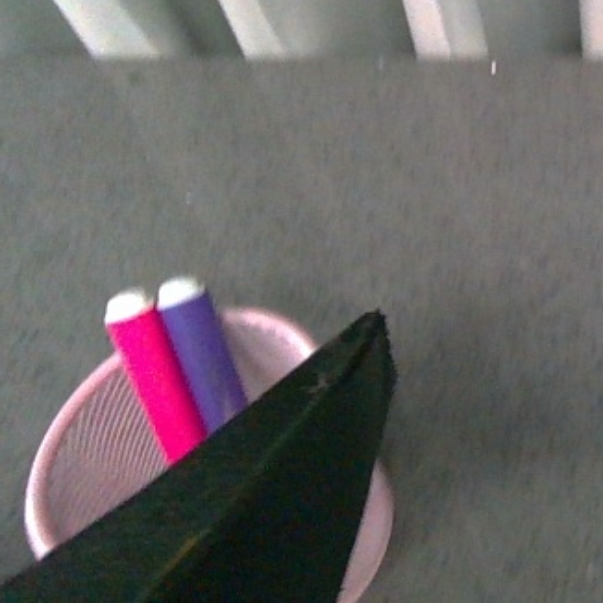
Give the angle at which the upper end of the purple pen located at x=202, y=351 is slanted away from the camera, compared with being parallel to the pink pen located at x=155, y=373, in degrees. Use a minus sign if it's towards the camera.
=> -1
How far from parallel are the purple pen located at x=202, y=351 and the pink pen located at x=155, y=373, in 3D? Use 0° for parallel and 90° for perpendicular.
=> 2 degrees
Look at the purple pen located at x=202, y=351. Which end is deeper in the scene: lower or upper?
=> The lower end
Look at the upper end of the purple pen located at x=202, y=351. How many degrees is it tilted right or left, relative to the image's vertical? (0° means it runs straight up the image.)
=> 20 degrees left
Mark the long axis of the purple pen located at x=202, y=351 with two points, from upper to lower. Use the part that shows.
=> x=175, y=277 and x=228, y=425
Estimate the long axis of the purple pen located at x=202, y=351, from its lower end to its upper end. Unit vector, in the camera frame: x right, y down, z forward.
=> x=-0.29, y=-0.90, z=-0.32
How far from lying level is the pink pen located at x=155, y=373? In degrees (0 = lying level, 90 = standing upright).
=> 57 degrees
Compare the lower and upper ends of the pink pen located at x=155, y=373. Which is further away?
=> The lower end
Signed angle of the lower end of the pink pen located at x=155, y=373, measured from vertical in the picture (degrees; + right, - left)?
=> 23
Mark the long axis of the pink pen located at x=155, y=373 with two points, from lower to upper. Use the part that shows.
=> x=189, y=454 and x=120, y=292
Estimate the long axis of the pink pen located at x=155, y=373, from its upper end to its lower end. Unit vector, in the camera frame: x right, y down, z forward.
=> x=0.33, y=0.89, z=0.31
